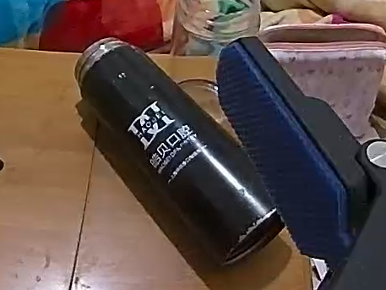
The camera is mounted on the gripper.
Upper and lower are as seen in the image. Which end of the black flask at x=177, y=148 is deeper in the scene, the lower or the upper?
the upper end
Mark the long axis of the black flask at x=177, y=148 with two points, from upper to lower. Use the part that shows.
x=90, y=46 and x=262, y=247
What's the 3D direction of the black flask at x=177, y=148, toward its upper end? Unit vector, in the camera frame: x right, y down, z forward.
(-0.59, -0.67, 0.44)
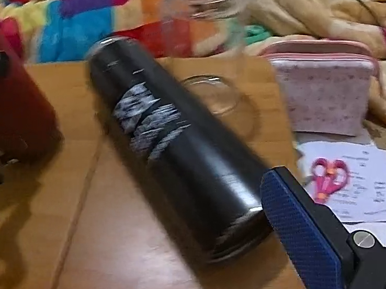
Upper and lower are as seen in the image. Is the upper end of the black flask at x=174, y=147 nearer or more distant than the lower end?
more distant
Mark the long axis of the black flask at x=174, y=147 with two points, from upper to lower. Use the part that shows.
x=102, y=41 and x=245, y=253
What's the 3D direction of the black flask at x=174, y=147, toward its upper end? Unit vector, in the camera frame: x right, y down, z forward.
(-0.50, -0.68, 0.54)
